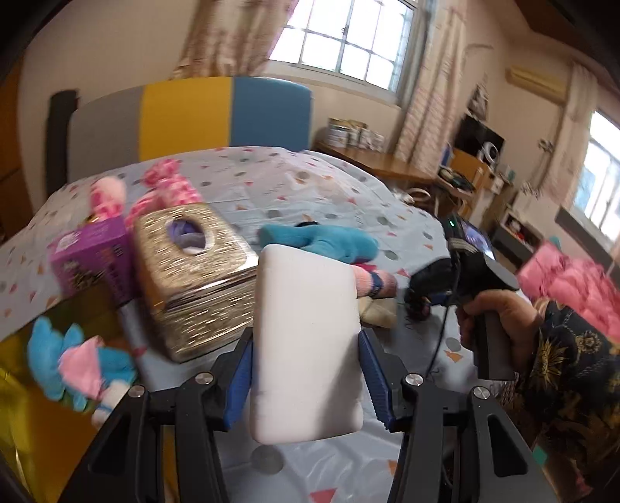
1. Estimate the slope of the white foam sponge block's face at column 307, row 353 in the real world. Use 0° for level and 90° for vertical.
27 degrees
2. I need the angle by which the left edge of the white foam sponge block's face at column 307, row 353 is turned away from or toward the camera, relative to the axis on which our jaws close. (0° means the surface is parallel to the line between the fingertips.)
18 degrees toward the camera
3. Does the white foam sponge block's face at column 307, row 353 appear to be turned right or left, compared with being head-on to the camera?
Right
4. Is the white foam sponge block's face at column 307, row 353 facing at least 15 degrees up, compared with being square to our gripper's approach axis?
Yes
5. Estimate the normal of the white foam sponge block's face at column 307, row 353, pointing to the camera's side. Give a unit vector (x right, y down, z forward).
(0.33, -0.45, -0.83)
